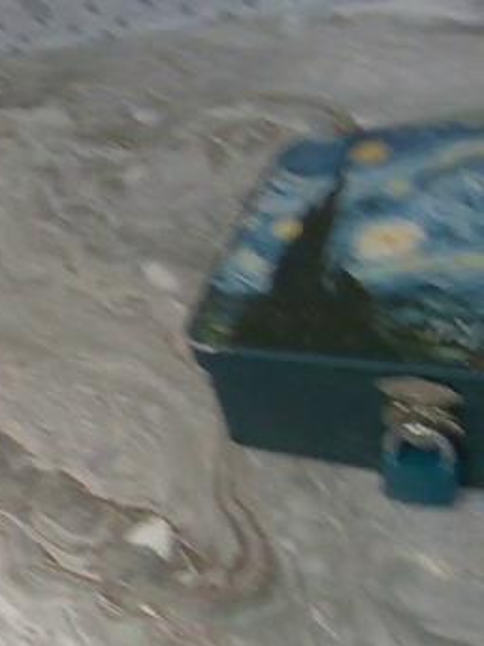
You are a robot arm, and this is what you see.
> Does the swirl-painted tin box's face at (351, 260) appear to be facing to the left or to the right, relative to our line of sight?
Left
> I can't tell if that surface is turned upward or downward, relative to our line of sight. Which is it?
Up
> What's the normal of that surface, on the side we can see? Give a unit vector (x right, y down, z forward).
x=-0.21, y=-0.67, z=-0.71
